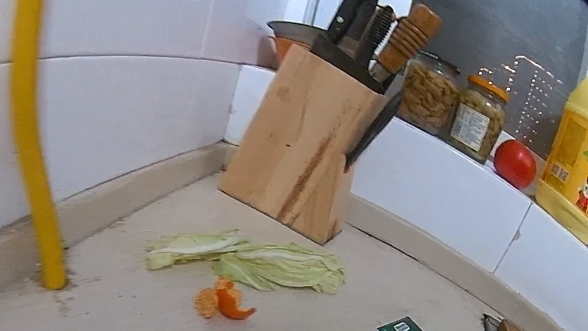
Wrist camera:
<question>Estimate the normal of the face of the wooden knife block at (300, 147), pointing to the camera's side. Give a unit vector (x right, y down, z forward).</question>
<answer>[-0.40, 0.13, -0.91]</answer>
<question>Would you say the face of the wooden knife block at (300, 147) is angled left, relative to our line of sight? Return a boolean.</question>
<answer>True</answer>
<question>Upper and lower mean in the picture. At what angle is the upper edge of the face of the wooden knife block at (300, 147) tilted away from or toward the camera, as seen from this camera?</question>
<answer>5° toward.</answer>
